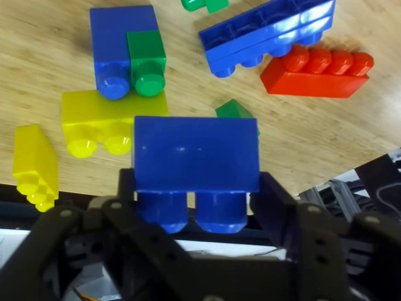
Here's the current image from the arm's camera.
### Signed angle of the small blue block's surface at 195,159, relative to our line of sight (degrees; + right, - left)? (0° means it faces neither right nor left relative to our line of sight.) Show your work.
Normal (right, down, forward): x=0.31, y=-0.11, z=-0.95
Result: 17

